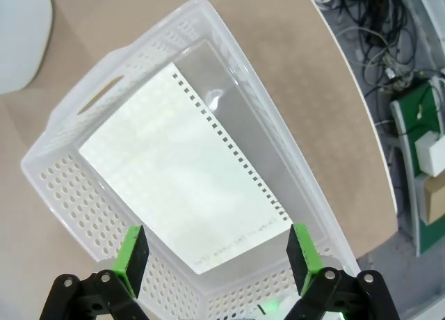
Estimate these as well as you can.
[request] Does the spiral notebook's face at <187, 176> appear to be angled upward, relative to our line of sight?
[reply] No.
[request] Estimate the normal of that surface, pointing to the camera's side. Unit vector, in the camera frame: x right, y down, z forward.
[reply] x=-0.02, y=0.35, z=-0.94
